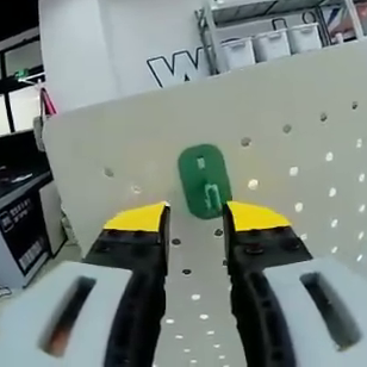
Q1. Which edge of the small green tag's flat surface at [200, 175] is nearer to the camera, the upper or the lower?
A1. upper

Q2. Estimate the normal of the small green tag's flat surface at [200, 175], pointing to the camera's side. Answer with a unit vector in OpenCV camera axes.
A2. x=-0.01, y=0.31, z=-0.95

